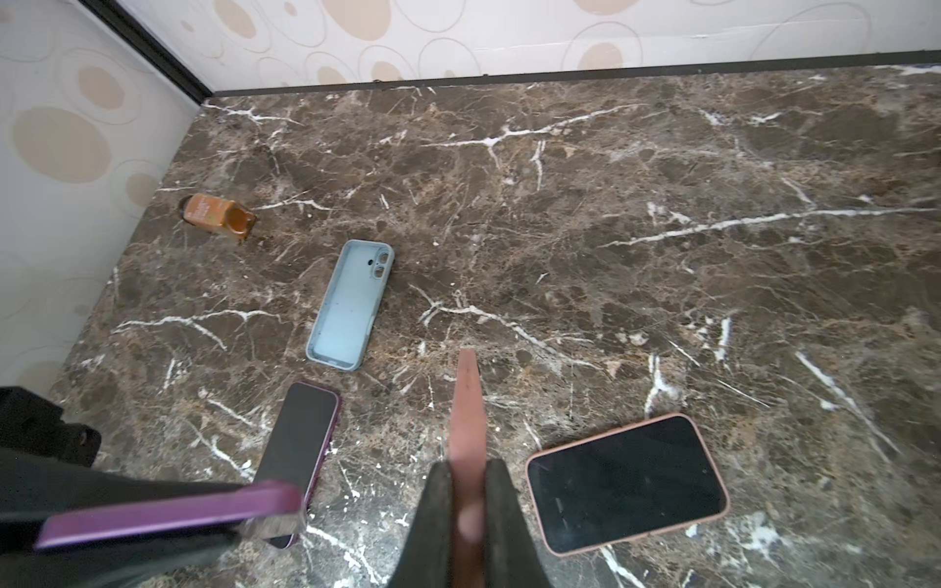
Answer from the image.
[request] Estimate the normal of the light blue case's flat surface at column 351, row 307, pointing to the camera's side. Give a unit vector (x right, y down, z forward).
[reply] x=-0.26, y=-0.32, z=-0.91
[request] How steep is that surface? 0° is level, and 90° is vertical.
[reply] 1°.
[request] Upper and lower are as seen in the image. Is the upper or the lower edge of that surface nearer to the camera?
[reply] Lower.
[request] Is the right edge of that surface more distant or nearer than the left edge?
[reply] Nearer.
